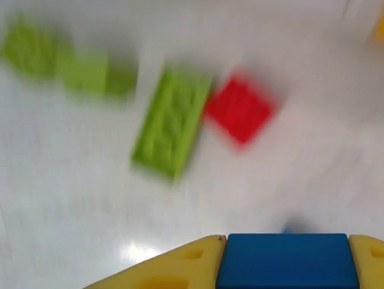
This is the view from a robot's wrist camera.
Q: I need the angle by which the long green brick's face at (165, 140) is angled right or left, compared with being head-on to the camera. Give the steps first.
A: Normal (right, down, forward): x=-0.40, y=0.01, z=-0.92
Result: 27 degrees left
